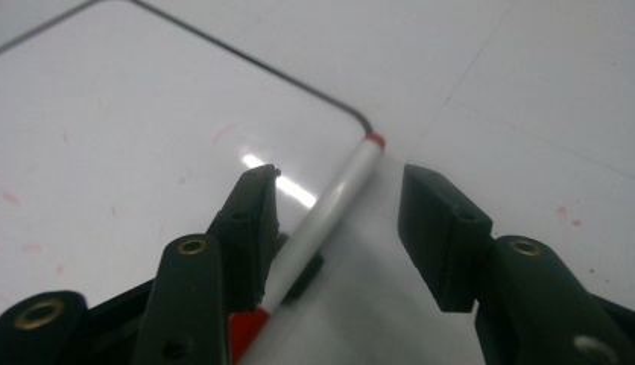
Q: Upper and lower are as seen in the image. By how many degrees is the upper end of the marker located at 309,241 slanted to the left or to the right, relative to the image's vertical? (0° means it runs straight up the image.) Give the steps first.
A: Ends: upper 379,135; lower 230,360
Result: To the right by 33°.
